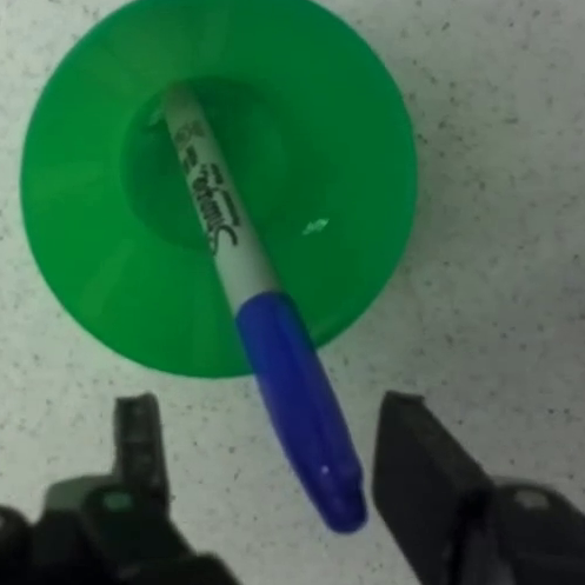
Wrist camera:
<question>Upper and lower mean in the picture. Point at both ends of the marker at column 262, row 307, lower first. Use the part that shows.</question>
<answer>column 354, row 530 and column 171, row 87</answer>
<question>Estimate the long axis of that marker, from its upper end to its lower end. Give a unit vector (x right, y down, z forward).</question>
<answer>x=0.30, y=0.67, z=-0.68</answer>
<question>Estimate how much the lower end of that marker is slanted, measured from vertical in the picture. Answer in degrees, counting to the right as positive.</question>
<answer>22</answer>
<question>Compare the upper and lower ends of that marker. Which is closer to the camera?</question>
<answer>the lower end</answer>
